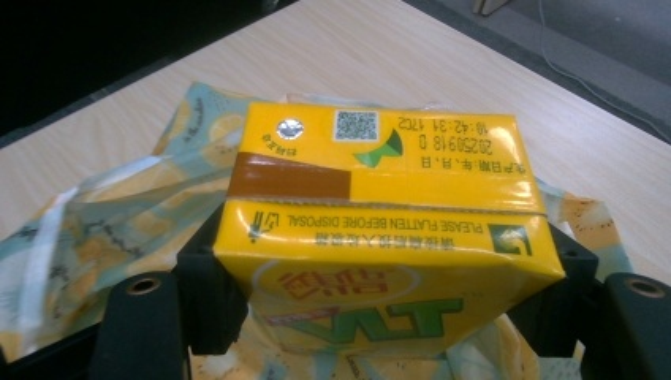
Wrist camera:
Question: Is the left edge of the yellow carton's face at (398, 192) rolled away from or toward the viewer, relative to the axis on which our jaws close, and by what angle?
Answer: 0 degrees.

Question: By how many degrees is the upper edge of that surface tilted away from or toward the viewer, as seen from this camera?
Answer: Away by 31 degrees.

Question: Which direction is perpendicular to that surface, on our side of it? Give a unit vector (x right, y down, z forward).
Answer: [0.01, -0.51, -0.86]

